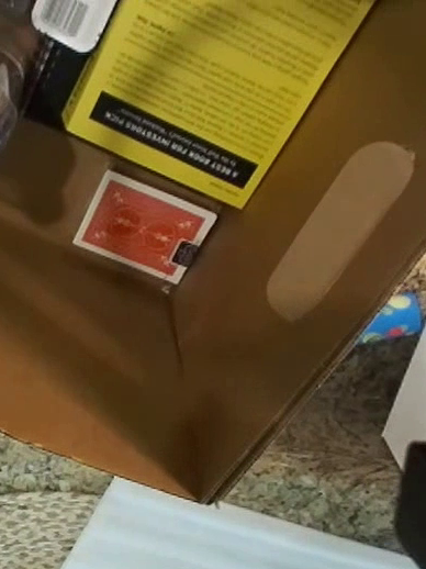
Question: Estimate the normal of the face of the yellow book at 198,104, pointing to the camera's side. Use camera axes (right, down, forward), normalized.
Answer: (0.12, 0.47, -0.88)

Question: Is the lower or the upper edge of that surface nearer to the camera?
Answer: upper

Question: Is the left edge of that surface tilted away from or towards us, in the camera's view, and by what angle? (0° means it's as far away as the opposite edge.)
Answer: towards by 6°

